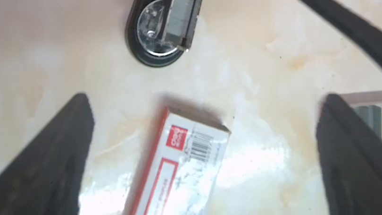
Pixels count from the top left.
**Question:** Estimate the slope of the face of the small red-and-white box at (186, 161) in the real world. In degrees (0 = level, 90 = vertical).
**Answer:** 2°.

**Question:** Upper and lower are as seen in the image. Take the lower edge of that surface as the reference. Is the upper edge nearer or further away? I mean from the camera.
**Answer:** Nearer.

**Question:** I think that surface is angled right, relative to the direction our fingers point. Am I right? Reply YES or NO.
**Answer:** YES

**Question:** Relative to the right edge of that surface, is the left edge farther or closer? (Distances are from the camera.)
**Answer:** Closer.

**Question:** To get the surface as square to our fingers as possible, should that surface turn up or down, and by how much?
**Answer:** Turn it down by 39°.

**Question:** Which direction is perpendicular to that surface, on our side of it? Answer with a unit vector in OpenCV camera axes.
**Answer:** (0.32, 0.24, -0.91)

